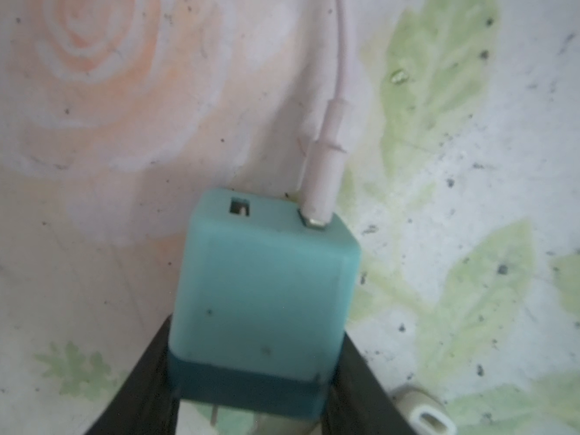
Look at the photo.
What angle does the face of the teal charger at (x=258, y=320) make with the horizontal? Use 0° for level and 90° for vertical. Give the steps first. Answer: Normal (right, down, forward): [0.13, 0.30, -0.95]
Up: [0.11, 0.39, -0.91]
Result: 6°
